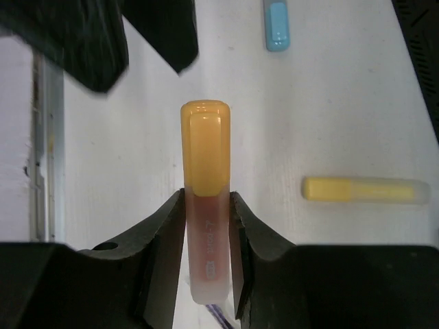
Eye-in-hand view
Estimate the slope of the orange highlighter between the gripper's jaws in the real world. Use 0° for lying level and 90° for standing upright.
24 deg
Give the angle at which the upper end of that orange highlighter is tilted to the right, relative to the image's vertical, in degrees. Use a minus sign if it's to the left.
-2
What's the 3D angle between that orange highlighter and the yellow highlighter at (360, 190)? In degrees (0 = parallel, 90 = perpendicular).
89 deg
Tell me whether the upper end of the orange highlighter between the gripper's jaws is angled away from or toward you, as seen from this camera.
Toward me
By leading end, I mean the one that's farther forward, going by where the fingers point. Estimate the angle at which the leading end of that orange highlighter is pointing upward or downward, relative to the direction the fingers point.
Upward by 60 deg
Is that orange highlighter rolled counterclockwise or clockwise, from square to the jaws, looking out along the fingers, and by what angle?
Counterclockwise by 1 deg
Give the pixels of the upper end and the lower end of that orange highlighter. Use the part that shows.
(203, 100) and (210, 304)
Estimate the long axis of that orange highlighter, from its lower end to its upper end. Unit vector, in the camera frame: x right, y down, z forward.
x=-0.01, y=-0.94, z=-0.35
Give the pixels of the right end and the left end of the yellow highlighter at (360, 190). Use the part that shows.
(429, 193) and (302, 188)
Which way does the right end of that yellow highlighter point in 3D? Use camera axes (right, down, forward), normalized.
x=1.00, y=0.04, z=-0.06
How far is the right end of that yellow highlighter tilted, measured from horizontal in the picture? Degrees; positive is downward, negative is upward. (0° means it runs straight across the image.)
2
